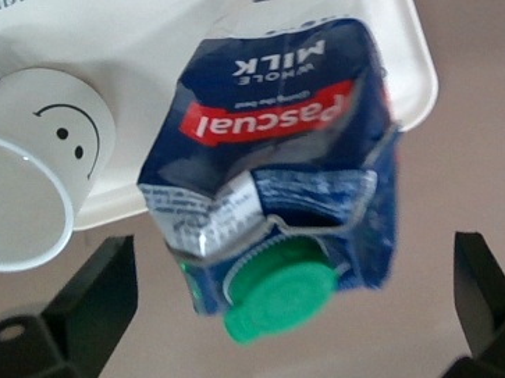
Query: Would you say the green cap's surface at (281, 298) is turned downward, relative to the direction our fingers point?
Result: Yes
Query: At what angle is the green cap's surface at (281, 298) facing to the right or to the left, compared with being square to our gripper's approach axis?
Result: 11 degrees right
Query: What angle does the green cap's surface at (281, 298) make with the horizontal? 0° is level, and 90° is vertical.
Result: 9 degrees
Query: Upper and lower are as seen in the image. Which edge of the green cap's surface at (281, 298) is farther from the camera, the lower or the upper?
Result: Lower
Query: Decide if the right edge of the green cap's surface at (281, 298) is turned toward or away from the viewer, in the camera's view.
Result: Away
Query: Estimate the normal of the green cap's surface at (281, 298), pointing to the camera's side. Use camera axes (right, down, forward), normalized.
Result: [0.07, 0.62, -0.78]
